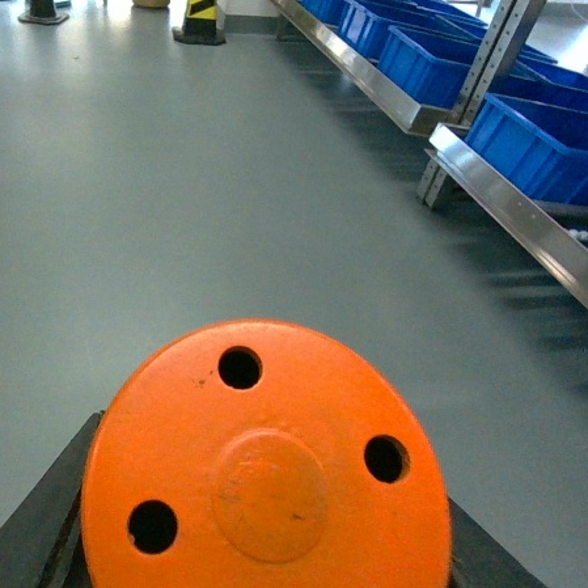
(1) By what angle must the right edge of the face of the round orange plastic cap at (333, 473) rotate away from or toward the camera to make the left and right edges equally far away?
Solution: turn it 21 degrees toward the camera
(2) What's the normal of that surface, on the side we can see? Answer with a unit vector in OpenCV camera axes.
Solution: [0.30, -0.23, -0.93]
